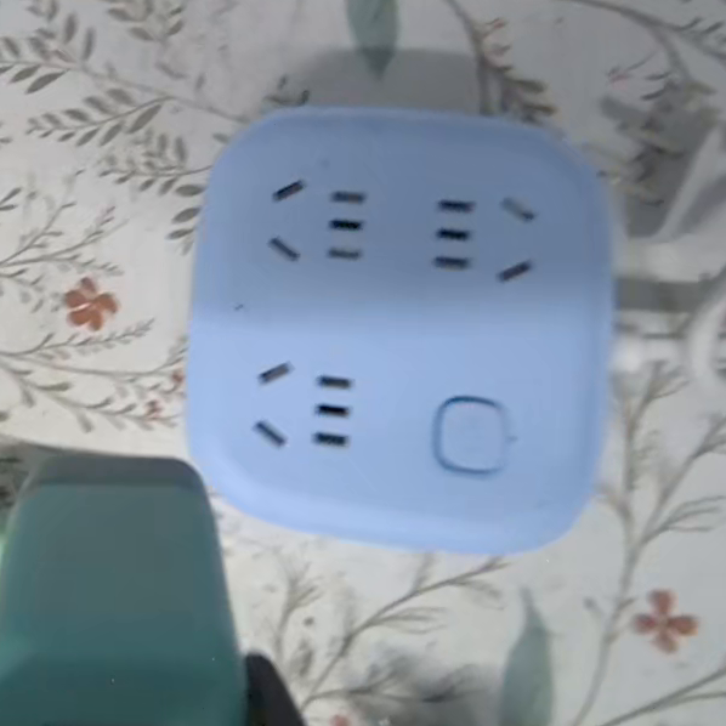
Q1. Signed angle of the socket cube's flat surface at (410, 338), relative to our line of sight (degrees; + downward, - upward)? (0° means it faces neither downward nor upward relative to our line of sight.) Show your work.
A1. Normal (right, down, forward): [0.15, 0.04, -0.99]
Result: 1

